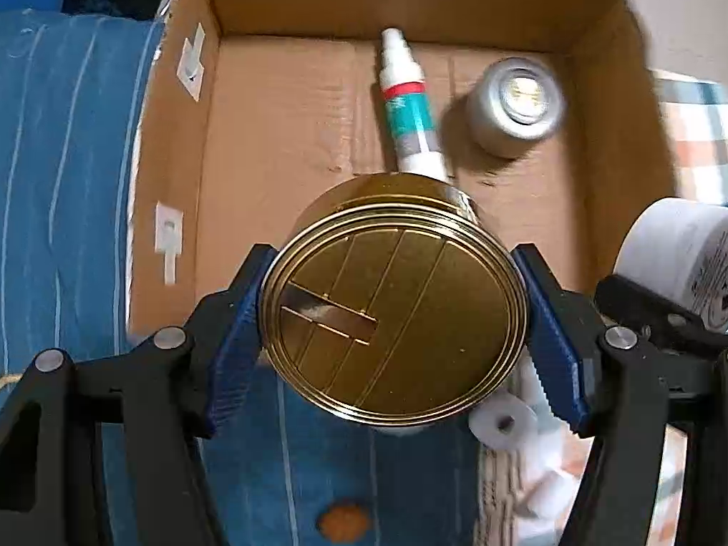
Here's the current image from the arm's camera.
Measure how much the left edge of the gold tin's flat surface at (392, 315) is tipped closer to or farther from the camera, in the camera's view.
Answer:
0 degrees
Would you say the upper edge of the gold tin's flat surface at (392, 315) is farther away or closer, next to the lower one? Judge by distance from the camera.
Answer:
closer
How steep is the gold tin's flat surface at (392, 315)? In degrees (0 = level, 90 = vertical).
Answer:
18 degrees
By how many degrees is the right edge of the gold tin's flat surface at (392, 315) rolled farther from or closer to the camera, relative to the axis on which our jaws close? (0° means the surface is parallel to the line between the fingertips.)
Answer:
1 degree closer
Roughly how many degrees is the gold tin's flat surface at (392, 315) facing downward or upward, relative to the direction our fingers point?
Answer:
17 degrees up
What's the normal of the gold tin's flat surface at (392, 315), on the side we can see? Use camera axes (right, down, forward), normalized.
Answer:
(-0.07, 0.29, -0.96)
